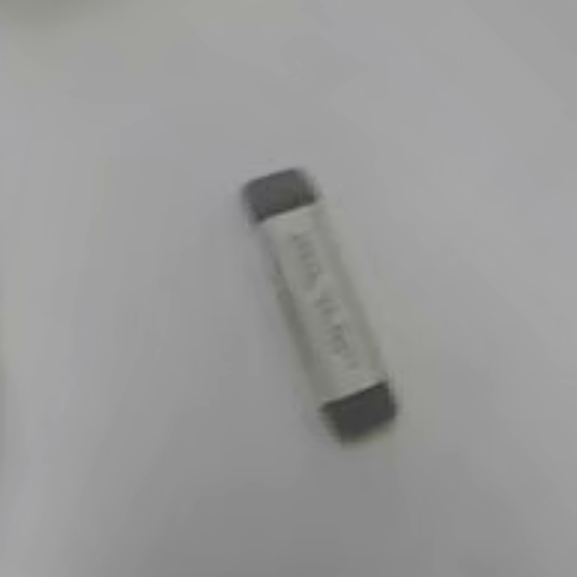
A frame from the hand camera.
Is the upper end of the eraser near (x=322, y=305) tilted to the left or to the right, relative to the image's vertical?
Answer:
left
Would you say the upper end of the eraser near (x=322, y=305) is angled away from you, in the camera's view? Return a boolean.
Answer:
true
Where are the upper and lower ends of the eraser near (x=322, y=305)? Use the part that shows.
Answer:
(x=275, y=172) and (x=368, y=434)
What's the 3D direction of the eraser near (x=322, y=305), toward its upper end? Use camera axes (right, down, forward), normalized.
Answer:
[-0.33, -0.93, 0.19]
